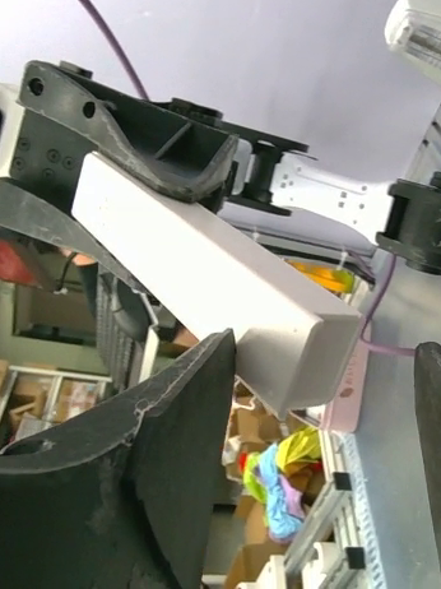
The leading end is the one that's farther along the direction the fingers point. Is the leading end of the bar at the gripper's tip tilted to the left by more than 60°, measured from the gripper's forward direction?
No
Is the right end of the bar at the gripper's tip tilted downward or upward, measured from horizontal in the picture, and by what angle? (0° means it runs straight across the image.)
37° down
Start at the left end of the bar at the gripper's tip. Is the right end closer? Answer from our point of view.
Yes
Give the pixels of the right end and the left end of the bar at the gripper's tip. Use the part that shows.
(347,377) and (72,173)
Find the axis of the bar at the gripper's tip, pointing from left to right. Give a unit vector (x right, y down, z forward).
(0.54, 0.42, -0.74)
